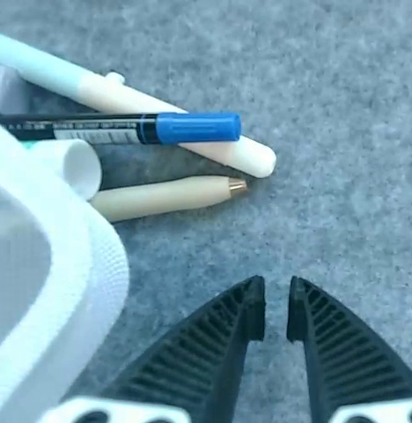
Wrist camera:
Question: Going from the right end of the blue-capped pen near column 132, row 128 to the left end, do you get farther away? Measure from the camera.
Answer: Yep.

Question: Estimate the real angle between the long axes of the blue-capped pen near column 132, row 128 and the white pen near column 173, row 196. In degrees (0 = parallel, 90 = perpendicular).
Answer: 12°.

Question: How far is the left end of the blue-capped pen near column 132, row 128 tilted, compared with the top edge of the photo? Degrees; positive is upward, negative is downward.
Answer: 0

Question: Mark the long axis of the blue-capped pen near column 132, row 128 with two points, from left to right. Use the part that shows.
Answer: column 0, row 128 and column 240, row 129

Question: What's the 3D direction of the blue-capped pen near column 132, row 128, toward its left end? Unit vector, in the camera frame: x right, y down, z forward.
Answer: x=-0.96, y=-0.02, z=0.29

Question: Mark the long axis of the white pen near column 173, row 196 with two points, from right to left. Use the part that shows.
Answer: column 246, row 184 and column 92, row 209

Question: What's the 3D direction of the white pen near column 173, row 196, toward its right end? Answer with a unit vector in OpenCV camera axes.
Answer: x=0.96, y=-0.16, z=-0.21

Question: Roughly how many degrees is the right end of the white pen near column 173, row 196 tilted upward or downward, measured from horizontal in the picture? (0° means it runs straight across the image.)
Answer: 9° up.

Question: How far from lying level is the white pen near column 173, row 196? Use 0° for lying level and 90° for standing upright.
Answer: 0°.

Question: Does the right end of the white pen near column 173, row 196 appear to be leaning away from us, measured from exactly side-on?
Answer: Nope.

